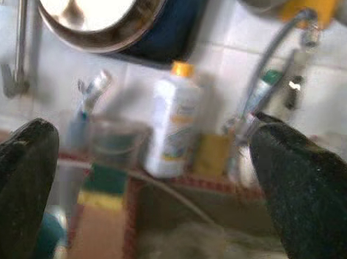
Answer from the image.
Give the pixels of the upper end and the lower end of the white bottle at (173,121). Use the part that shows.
(183,62) and (164,179)
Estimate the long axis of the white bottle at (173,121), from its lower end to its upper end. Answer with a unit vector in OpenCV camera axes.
x=0.16, y=-0.96, z=-0.23
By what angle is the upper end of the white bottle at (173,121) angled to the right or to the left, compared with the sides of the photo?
9 deg right.
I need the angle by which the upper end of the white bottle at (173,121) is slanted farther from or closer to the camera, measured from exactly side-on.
12 deg closer.
